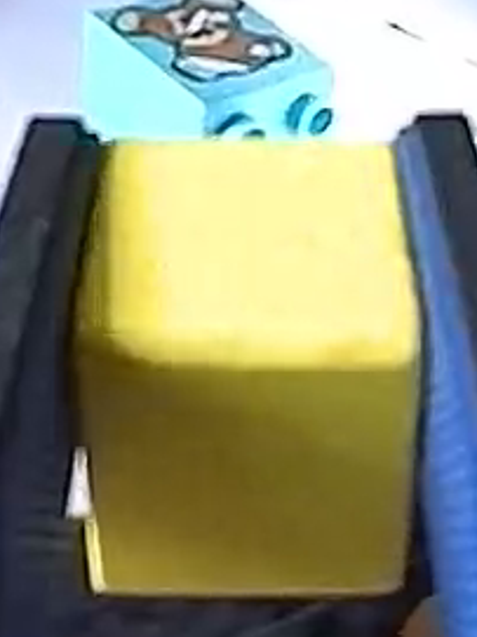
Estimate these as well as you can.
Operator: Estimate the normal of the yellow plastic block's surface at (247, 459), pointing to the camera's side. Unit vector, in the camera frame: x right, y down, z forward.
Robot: [-0.06, 0.69, -0.72]
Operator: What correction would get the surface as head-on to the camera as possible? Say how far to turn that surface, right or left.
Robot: turn it right by 5 deg
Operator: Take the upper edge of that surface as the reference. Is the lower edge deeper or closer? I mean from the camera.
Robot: deeper
